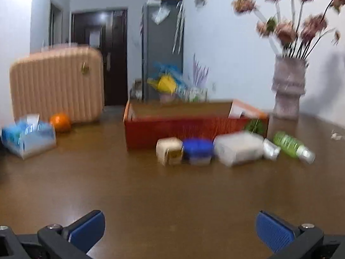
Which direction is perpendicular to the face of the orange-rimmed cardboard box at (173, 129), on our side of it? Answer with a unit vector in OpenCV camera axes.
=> [0.14, 0.31, -0.94]
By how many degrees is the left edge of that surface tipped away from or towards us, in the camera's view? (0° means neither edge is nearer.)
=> 9° towards
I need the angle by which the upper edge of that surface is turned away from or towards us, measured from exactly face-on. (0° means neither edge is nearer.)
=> 18° towards
